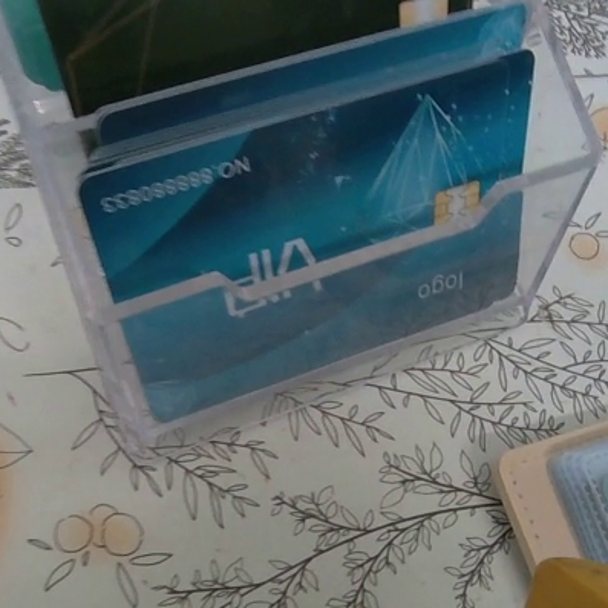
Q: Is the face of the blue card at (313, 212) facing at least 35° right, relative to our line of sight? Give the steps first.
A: Normal (right, down, forward): x=0.41, y=0.39, z=-0.82
Result: no
